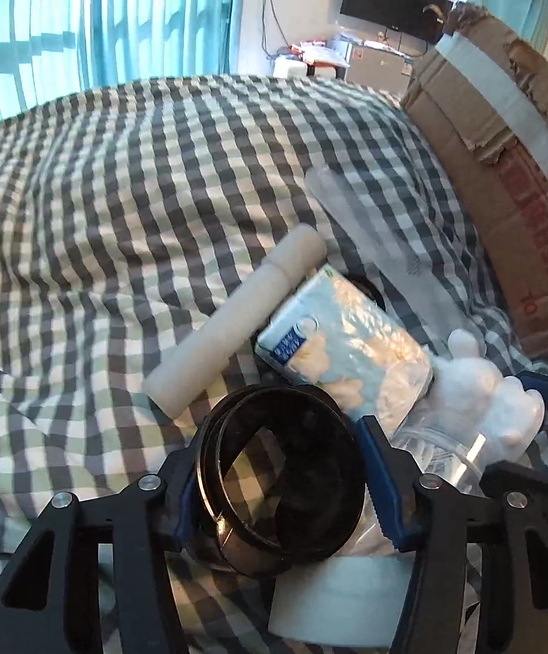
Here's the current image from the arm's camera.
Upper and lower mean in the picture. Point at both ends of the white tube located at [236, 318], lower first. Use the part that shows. [158, 408] and [317, 233]
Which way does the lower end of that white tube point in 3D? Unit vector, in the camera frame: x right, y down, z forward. x=-0.57, y=0.69, z=-0.45
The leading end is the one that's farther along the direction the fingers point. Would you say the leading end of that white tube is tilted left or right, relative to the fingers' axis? Right
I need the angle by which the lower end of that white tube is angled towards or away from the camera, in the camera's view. 27 deg towards
